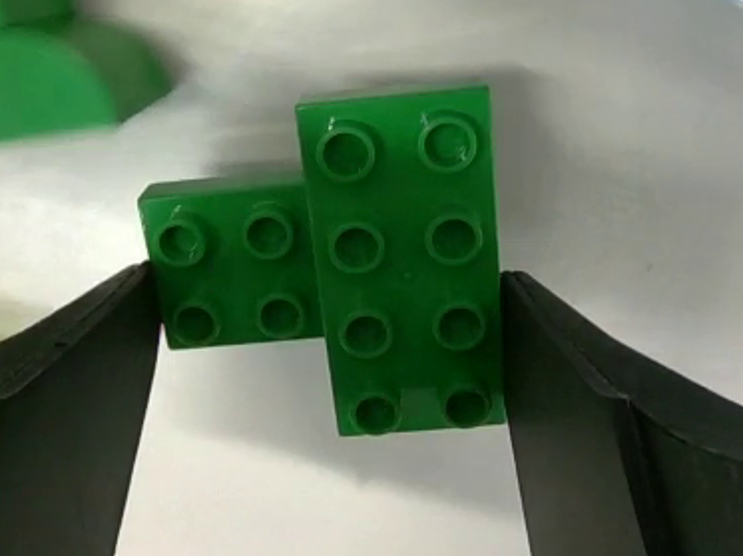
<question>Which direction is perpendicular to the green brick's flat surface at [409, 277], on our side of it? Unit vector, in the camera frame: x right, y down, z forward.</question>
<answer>(0.00, 0.35, -0.94)</answer>
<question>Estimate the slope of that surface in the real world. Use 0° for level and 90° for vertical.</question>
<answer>6 degrees</answer>
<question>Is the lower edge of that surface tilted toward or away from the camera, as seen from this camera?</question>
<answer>away</answer>
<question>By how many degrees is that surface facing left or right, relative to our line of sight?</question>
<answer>3 degrees right</answer>
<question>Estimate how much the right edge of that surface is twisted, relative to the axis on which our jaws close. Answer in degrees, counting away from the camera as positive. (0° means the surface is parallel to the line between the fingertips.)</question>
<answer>0</answer>
